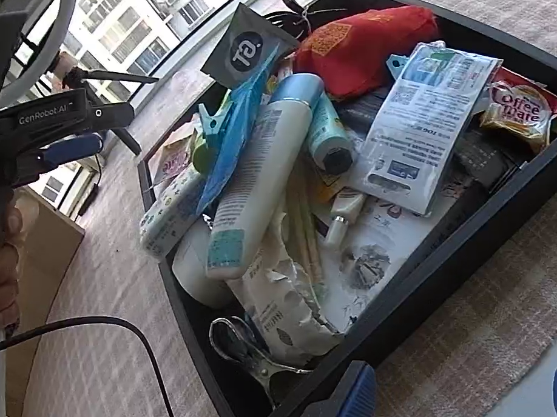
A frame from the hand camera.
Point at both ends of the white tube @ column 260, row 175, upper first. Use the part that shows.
column 310, row 72 and column 222, row 282
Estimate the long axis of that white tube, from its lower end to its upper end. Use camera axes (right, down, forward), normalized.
[0.31, -0.87, 0.38]
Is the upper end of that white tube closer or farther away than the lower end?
Farther away
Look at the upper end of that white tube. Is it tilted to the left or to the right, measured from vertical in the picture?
Right
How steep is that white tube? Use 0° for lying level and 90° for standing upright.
3°
